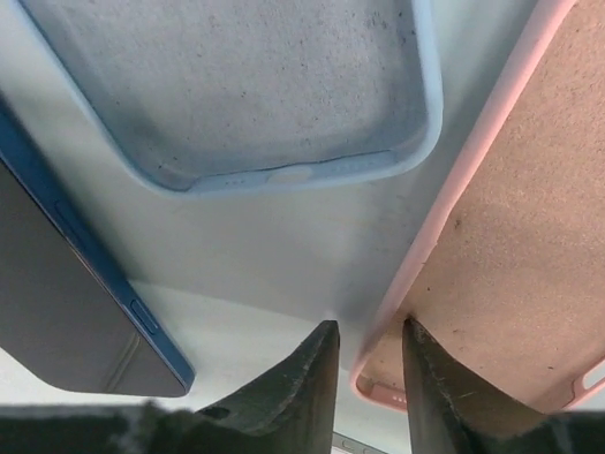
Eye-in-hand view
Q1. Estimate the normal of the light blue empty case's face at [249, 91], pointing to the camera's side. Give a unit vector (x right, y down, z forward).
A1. (-0.24, 0.59, -0.77)

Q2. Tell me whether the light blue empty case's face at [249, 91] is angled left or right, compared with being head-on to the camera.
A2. Left.

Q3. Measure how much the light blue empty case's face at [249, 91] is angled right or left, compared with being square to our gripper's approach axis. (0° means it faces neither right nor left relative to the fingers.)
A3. Left by 7 degrees.

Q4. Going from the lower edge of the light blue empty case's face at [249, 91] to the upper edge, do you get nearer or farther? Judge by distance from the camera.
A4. Nearer.

